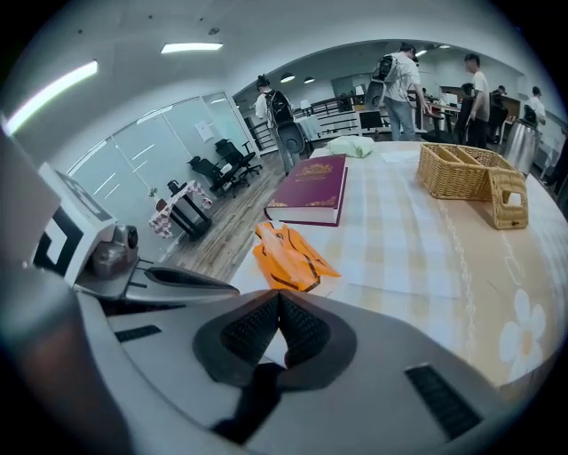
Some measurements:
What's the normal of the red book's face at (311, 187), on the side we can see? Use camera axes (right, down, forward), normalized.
[-0.35, -0.66, -0.66]
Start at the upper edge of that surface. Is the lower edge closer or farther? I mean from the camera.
Closer
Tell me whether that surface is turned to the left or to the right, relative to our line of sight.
Left
